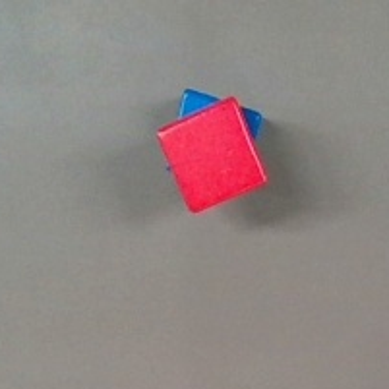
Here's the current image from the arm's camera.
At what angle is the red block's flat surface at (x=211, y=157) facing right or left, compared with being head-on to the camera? 7° left
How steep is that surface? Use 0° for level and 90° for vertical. 7°
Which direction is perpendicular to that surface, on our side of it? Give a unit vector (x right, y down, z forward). (-0.15, 0.16, -0.98)
